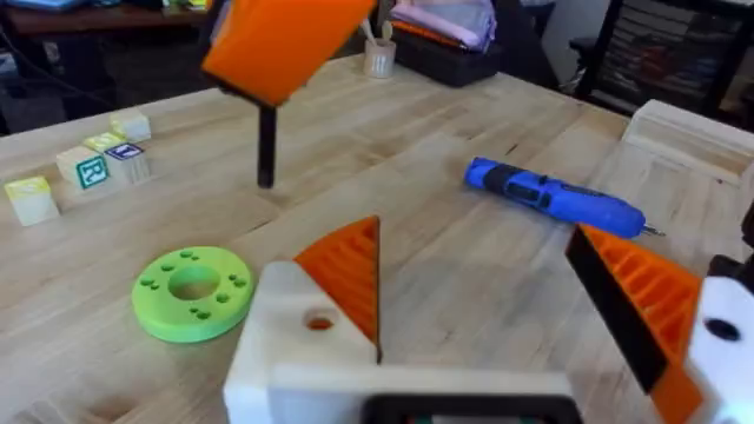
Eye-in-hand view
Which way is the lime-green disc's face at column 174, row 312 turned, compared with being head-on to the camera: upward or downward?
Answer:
up
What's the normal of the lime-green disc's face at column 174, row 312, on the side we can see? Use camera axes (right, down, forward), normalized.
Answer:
(0.13, -0.79, -0.59)
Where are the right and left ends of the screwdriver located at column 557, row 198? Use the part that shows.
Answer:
column 663, row 234 and column 467, row 167
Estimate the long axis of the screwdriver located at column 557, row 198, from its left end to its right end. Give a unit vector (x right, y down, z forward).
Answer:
(0.87, 0.36, -0.33)
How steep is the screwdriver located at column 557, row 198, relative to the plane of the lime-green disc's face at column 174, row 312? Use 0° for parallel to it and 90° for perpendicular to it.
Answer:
2 degrees
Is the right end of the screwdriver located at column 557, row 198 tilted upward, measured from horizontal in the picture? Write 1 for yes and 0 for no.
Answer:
0
